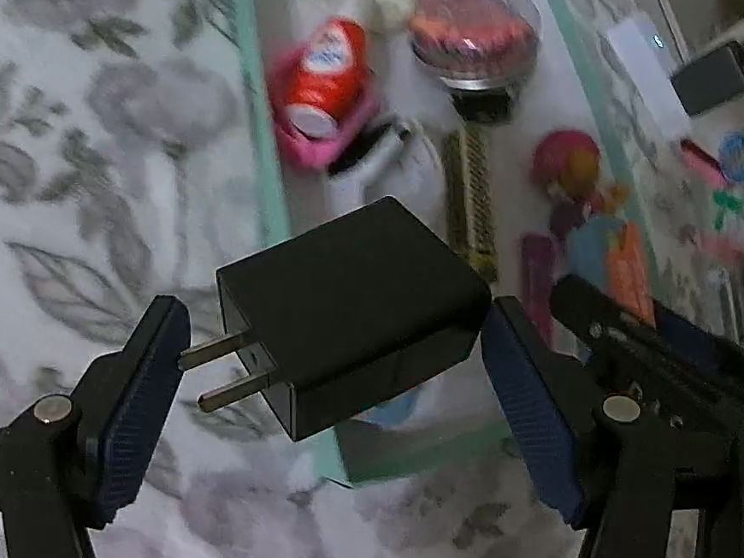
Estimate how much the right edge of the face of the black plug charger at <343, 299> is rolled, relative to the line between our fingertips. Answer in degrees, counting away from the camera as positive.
-1
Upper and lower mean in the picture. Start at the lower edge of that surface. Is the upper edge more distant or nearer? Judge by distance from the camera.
more distant
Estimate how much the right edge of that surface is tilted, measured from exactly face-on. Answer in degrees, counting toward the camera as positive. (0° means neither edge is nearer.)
-1
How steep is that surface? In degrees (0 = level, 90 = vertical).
30 degrees
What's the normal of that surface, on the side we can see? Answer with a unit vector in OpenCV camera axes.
[0.07, -0.51, -0.86]
